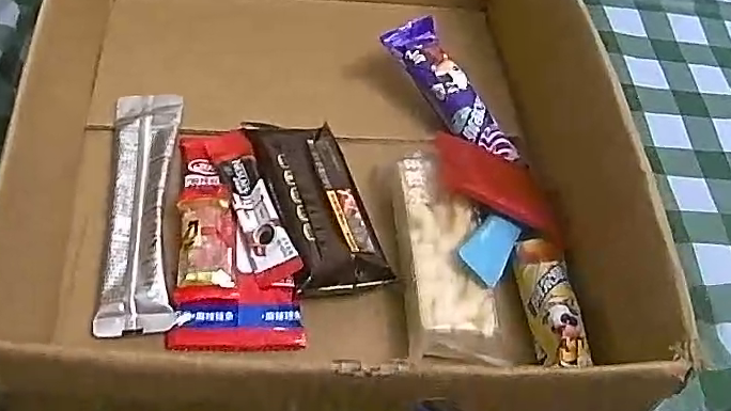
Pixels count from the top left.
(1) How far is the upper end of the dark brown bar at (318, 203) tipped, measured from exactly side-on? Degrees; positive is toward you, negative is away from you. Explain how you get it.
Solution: Ends: upper (279, 108); lower (356, 299)
Axis, lower to upper (right, down, forward): x=-0.34, y=-0.77, z=0.53
Result: -34
